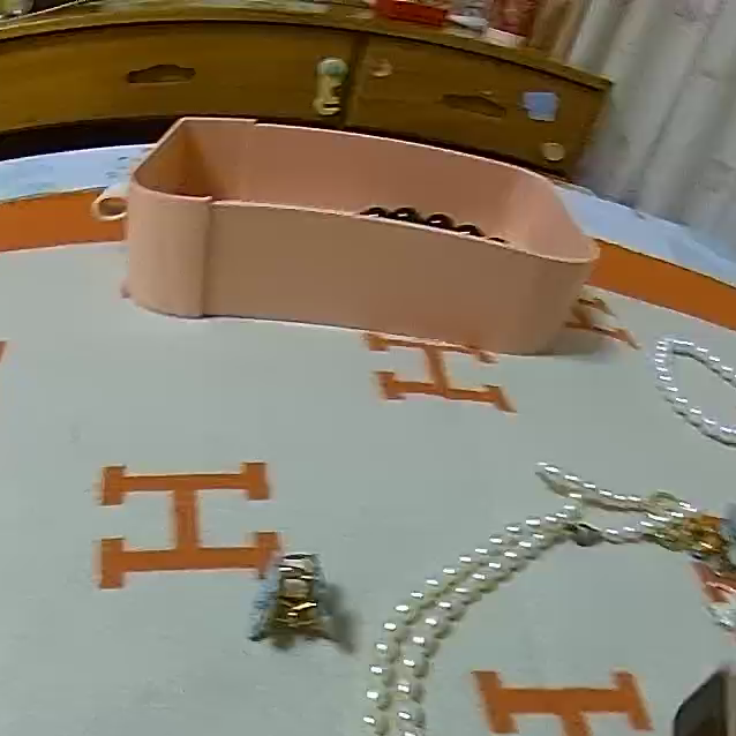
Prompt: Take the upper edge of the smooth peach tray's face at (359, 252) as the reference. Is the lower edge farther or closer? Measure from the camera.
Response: Farther.

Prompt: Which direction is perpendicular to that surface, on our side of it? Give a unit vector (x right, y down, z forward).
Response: [0.03, 0.55, -0.83]

